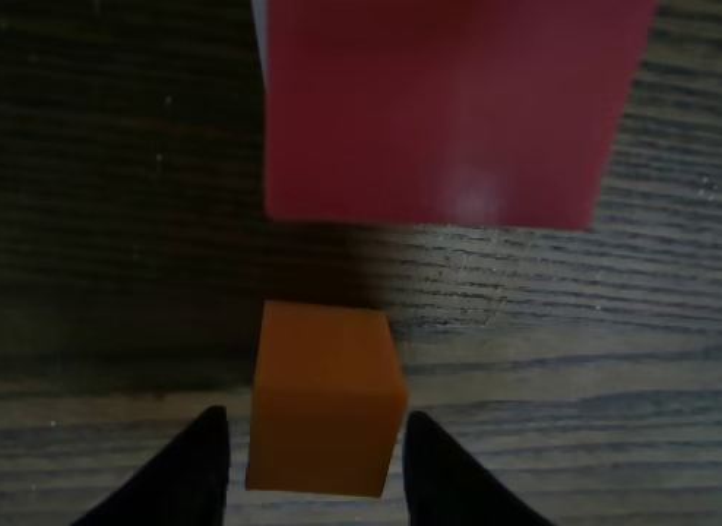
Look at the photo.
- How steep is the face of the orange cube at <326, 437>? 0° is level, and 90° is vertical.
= 4 deg
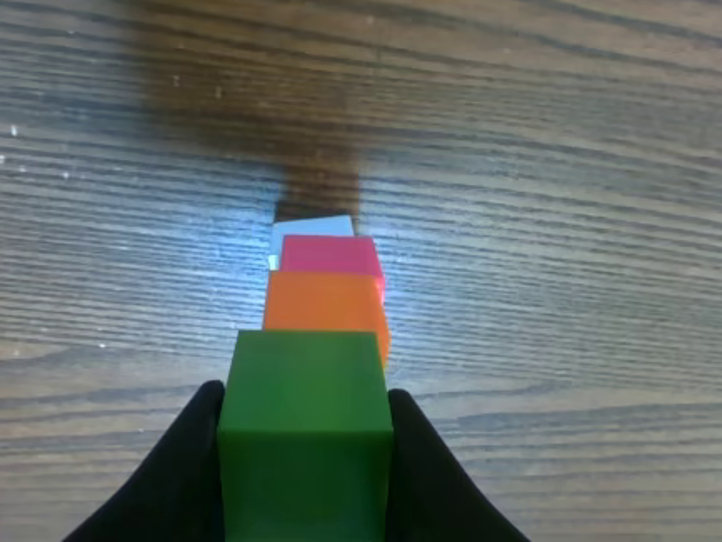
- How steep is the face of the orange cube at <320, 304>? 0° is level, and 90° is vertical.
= 80 deg
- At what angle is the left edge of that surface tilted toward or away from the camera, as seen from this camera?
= toward the camera by 3 deg
